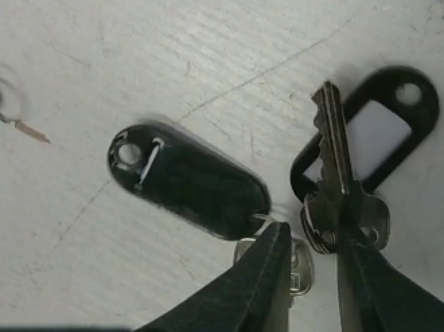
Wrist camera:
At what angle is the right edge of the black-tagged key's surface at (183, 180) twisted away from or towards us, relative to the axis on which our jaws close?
11° towards us
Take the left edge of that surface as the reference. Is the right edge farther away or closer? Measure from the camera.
closer
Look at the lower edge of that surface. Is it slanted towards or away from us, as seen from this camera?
away from us
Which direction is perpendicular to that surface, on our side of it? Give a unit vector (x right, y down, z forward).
[-0.35, 0.35, -0.87]
